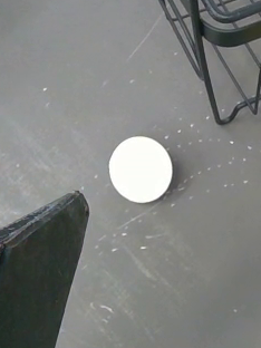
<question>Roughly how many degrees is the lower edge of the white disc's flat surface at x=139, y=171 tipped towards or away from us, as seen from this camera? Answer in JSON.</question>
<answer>{"direction": "away", "degrees": 4}</answer>
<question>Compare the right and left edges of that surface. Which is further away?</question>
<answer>the left edge</answer>
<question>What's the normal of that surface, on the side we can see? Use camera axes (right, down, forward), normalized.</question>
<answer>[-0.36, 0.07, -0.93]</answer>
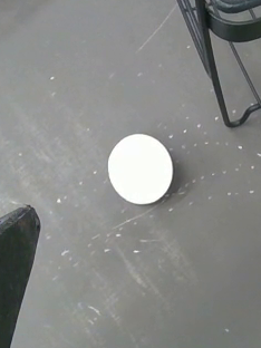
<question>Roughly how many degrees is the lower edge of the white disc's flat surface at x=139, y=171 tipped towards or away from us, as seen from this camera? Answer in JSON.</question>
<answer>{"direction": "away", "degrees": 3}</answer>
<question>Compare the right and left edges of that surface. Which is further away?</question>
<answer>the left edge</answer>
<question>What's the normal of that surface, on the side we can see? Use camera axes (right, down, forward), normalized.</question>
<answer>[-0.41, 0.06, -0.91]</answer>
